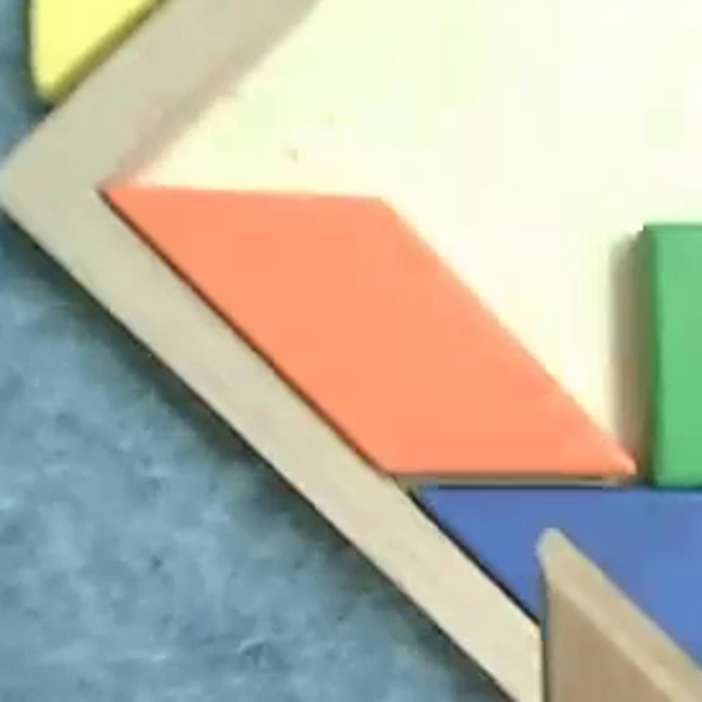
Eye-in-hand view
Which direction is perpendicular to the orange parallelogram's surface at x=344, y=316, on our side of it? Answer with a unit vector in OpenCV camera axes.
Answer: [-0.04, -0.01, -1.00]
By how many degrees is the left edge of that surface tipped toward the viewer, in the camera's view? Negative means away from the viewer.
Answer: -3
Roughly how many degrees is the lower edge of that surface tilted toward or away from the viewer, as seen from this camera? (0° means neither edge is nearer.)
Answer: 2° toward the viewer
